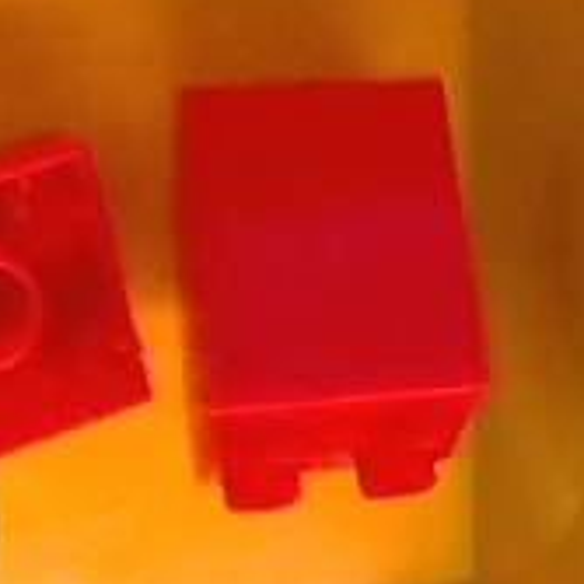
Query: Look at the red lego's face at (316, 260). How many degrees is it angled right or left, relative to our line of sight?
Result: 7 deg right
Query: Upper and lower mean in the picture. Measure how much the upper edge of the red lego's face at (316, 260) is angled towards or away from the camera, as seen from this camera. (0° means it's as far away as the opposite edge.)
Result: 16 deg away from the camera
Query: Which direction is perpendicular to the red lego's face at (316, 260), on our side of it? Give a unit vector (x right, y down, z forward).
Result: x=0.10, y=-0.24, z=-0.96
